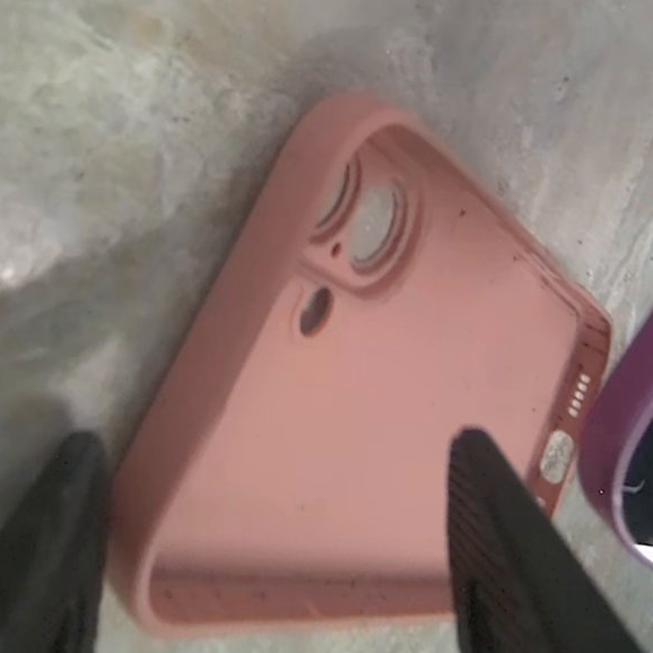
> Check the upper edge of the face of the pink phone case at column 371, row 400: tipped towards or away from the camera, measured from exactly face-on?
Towards the camera.
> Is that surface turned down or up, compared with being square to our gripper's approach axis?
Up.
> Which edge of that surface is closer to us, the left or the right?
The left edge.
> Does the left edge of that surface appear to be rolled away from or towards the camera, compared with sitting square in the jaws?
Towards the camera.
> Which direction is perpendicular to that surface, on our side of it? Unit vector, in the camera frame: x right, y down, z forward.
x=0.73, y=0.41, z=-0.54
